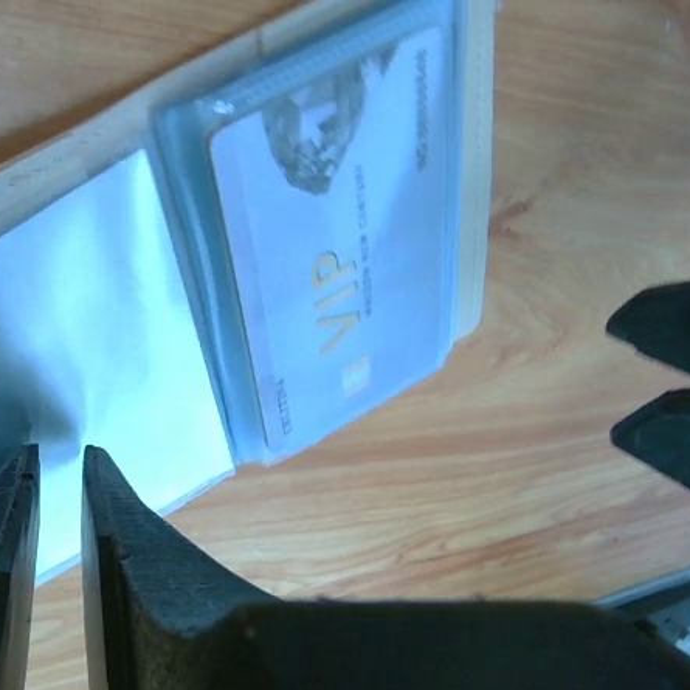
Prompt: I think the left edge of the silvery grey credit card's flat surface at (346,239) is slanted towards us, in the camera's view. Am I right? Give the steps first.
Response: Normal (right, down, forward): [0.65, 0.45, -0.61]
Result: Yep

